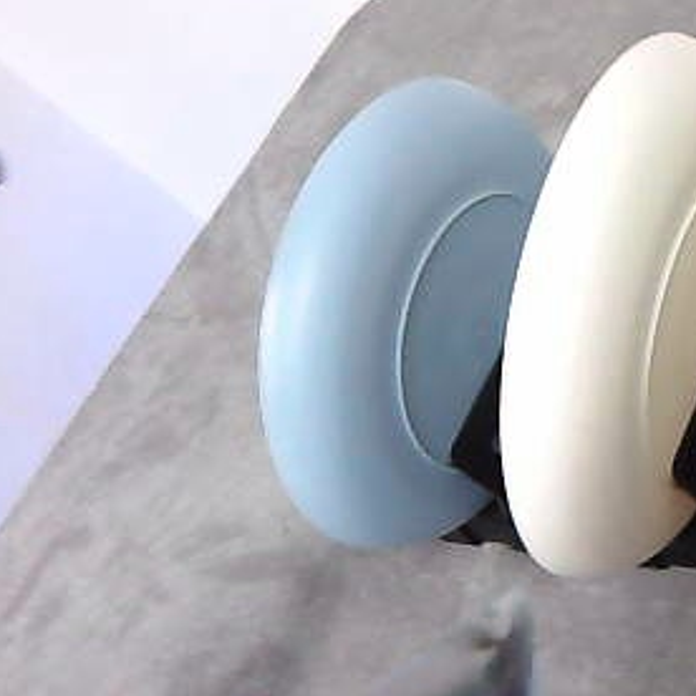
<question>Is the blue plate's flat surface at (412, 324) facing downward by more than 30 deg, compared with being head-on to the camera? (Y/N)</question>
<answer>N</answer>
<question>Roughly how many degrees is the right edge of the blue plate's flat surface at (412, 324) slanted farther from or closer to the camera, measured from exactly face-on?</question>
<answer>43 deg farther</answer>
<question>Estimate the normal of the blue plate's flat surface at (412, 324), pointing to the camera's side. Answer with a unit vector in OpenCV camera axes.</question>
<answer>x=0.64, y=0.19, z=-0.74</answer>
